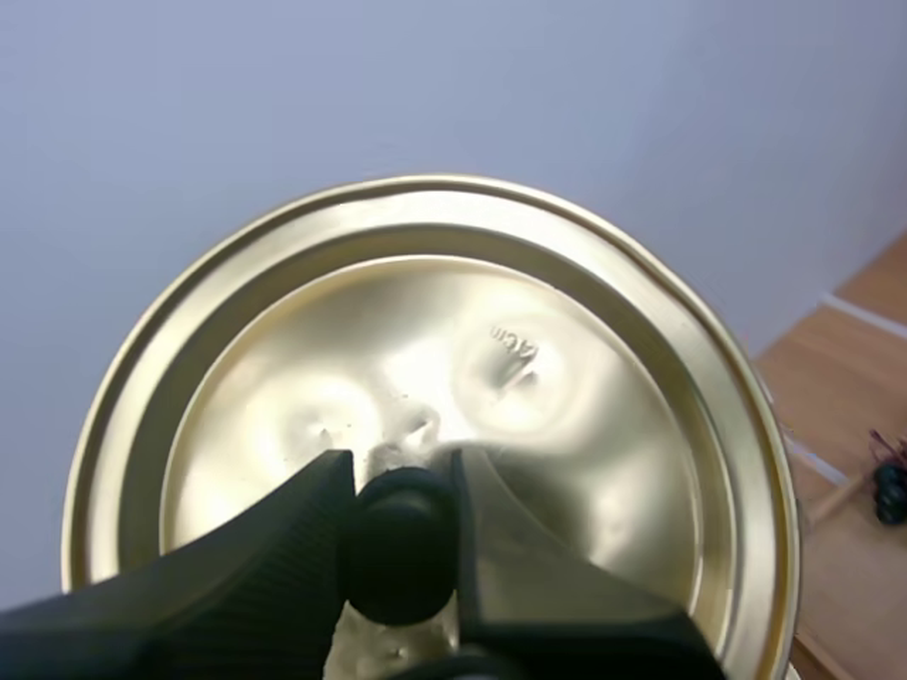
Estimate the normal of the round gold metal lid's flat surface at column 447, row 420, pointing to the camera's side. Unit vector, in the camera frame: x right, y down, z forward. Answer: x=-0.08, y=-0.06, z=-1.00
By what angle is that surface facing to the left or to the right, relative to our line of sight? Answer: 5° to the left
